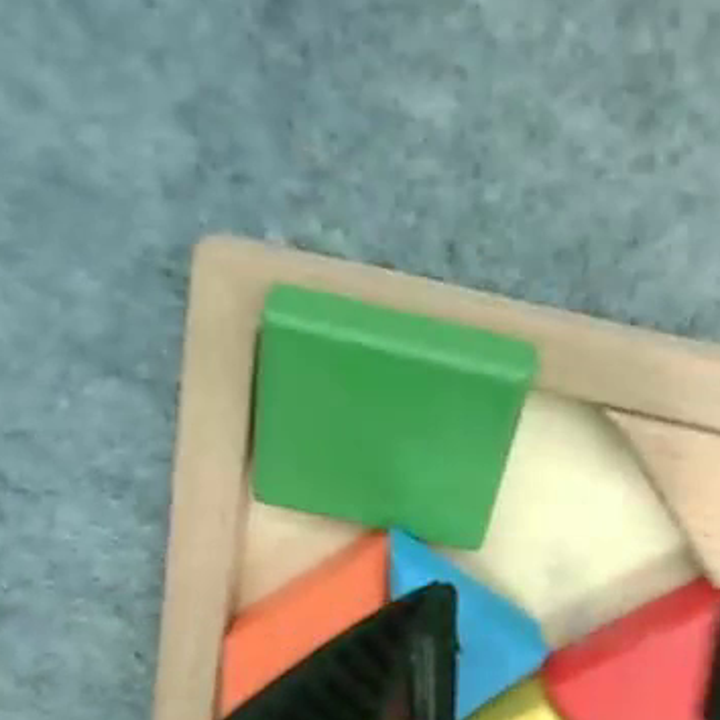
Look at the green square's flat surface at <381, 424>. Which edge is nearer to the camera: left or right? The right edge
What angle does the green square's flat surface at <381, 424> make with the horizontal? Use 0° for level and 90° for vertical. 13 degrees
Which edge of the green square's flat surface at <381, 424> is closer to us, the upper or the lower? The upper edge
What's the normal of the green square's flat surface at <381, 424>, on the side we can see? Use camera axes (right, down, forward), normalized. x=-0.23, y=0.51, z=-0.83
